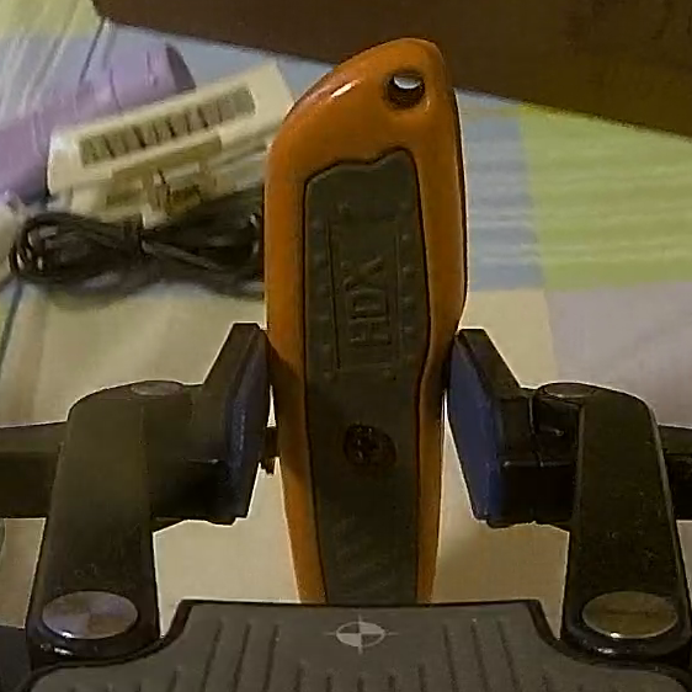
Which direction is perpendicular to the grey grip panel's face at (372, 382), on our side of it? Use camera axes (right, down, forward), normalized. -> [-0.06, 0.34, -0.94]
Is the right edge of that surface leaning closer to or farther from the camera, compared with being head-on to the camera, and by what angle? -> 2 degrees closer
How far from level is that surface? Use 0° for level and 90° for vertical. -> 52 degrees
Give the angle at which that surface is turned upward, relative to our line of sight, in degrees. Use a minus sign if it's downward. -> -22
